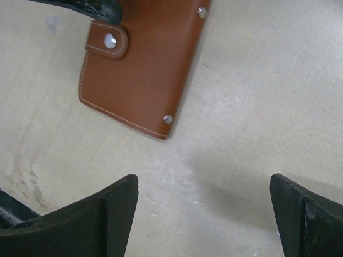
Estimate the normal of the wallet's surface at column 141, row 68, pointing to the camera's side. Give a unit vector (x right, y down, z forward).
x=-0.43, y=0.06, z=-0.90
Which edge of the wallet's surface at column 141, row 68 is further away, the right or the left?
Left.
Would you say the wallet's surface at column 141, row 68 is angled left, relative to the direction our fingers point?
Yes.
